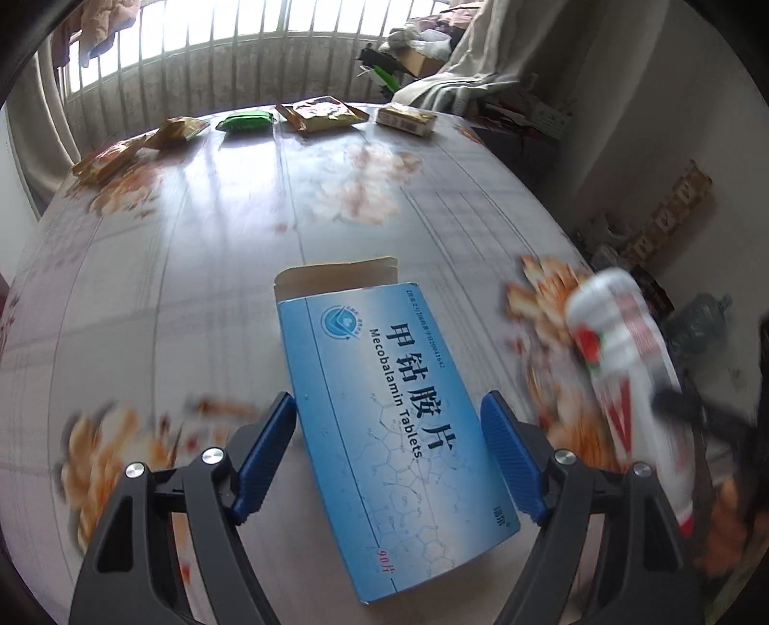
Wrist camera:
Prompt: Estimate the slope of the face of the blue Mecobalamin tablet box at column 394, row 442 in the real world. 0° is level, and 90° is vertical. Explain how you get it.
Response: Normal (right, down, forward): x=0.12, y=-0.58, z=-0.80
Up: x=0.18, y=-0.57, z=-0.80
Result: 4 deg

